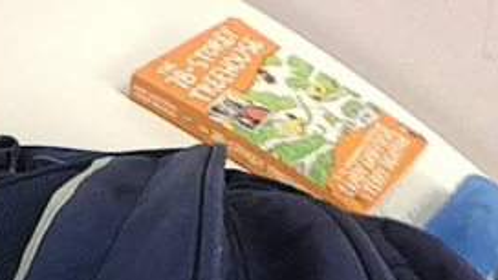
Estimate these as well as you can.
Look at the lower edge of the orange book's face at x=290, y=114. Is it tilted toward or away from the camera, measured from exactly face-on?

Toward

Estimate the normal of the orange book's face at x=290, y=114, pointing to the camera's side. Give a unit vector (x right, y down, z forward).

x=0.26, y=-0.75, z=-0.61

